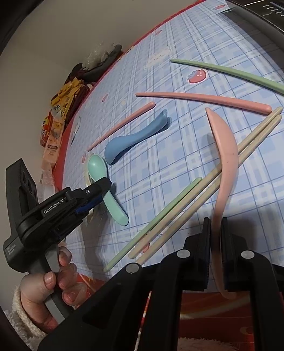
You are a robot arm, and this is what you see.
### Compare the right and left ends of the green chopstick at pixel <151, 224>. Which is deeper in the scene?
left

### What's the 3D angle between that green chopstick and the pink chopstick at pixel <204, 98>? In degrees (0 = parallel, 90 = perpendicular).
64°

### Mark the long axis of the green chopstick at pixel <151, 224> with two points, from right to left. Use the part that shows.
<201, 177> and <104, 271>

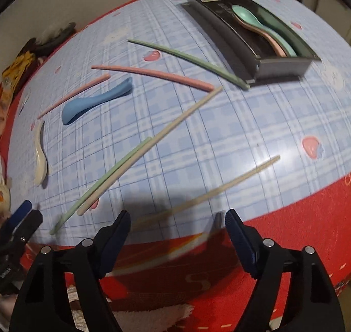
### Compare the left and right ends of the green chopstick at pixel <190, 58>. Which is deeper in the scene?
left

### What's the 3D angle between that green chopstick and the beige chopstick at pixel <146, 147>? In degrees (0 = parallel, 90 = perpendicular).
80°

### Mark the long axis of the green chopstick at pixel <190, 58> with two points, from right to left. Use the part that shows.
<249, 88> and <127, 40>

